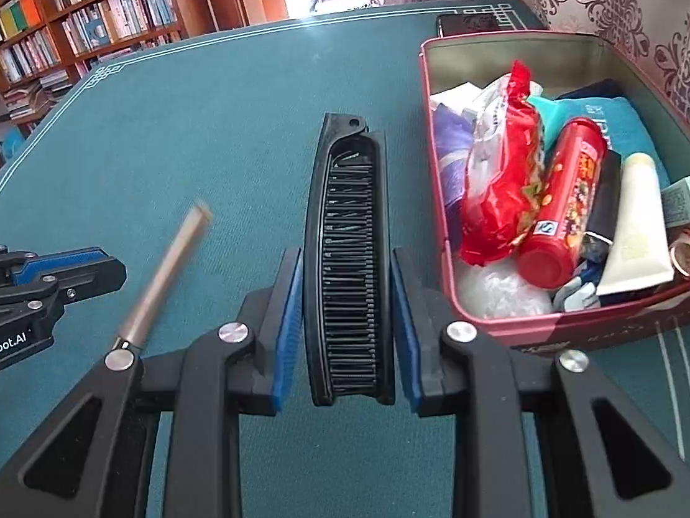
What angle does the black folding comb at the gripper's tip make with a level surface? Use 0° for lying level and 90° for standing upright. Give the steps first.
Ends: upper [350, 114]; lower [346, 406]
Axis, lower to upper (right, down, forward): [0.02, -0.95, 0.32]
Up: [-0.17, -0.55, -0.82]
Result: 15 deg
